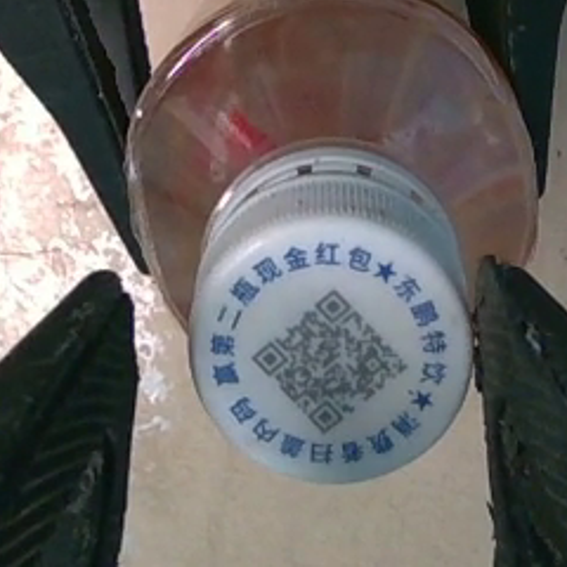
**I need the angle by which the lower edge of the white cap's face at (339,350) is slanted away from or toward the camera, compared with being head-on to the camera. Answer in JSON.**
{"direction": "away", "degrees": 29}

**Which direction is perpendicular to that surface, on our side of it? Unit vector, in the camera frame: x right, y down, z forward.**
[-0.04, 0.43, -0.90]

